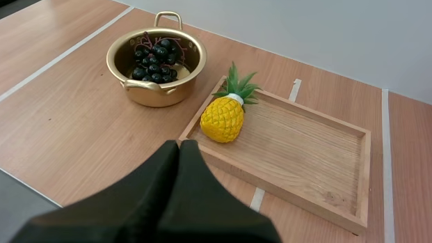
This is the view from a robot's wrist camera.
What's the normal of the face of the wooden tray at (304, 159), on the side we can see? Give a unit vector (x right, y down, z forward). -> x=0.08, y=-0.61, z=-0.79
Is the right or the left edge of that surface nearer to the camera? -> left
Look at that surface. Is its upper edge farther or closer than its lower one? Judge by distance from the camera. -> farther
